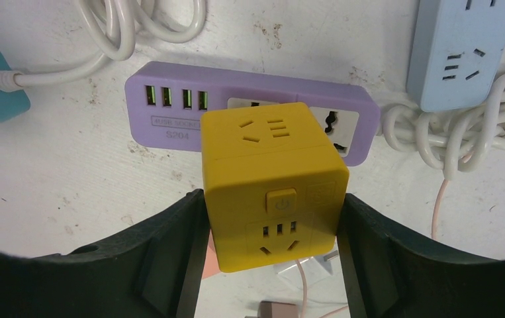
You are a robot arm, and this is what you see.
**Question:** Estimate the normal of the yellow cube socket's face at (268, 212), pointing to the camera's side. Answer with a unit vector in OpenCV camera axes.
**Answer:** x=0.13, y=0.55, z=-0.82

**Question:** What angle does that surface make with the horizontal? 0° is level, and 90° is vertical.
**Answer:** 10°.

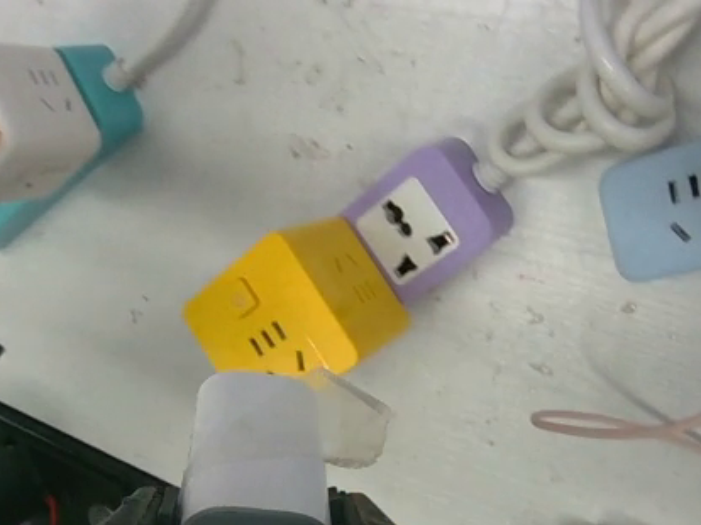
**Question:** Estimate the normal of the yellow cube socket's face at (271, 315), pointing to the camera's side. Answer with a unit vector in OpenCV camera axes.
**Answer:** x=-0.39, y=0.17, z=-0.90

